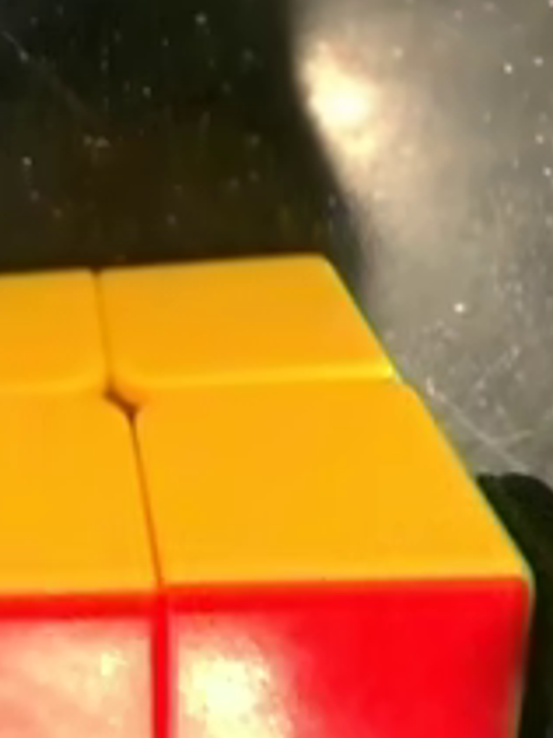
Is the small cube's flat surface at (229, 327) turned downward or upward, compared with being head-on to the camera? up
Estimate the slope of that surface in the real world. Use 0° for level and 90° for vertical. 90°
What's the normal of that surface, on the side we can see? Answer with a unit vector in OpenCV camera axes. (0.02, -0.87, -0.49)
